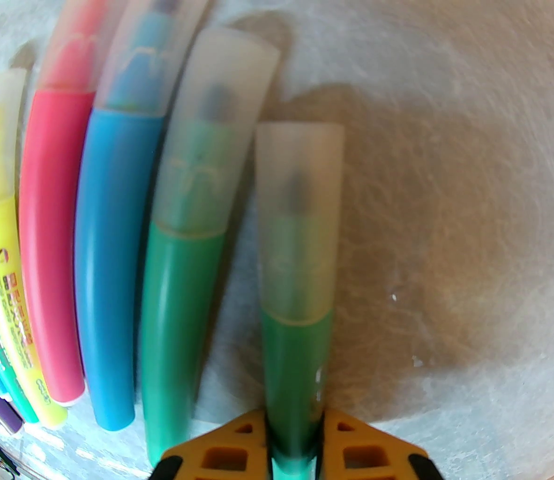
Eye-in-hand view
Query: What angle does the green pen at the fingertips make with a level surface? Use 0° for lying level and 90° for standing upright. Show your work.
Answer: Ends: upper (301, 122); lower (292, 477)
Axis, lower to upper (right, down, forward): x=0.00, y=-0.95, z=-0.31
Up: x=-0.04, y=0.35, z=-0.93
Result: 3°.
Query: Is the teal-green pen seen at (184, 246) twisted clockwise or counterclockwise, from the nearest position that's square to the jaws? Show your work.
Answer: Ends: upper (244, 32); lower (165, 466)
Axis, lower to upper (right, down, forward): x=0.27, y=-0.93, z=-0.26
Fingers: x=0.03, y=-0.40, z=0.91
Result: Clockwise.
